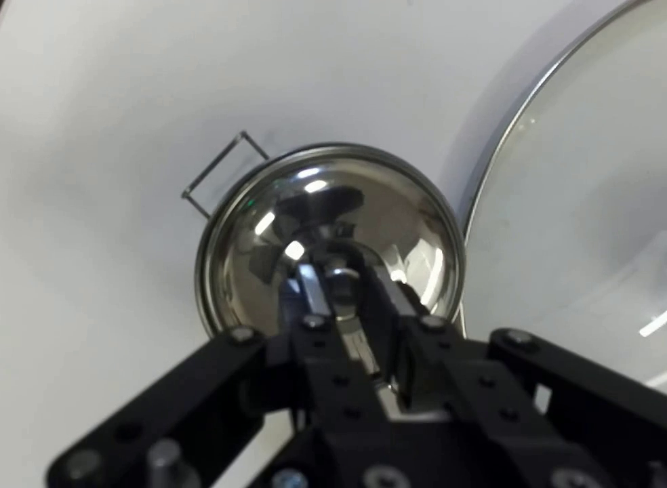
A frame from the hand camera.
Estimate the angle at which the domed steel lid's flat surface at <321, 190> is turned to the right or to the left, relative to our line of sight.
11° to the right
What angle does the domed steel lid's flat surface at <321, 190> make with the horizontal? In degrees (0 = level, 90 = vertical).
3°
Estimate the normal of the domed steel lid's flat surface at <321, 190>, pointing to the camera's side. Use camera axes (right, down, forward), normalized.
(0.22, 0.21, -0.95)
